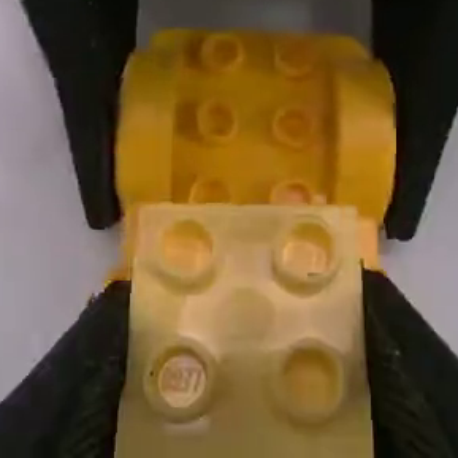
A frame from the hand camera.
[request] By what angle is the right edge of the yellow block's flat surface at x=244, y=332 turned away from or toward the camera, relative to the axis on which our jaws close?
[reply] 0°
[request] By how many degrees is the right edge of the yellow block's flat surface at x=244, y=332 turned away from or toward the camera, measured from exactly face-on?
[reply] 0°
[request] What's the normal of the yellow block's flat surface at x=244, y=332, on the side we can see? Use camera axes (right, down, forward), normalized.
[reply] (-0.03, -0.23, -0.97)
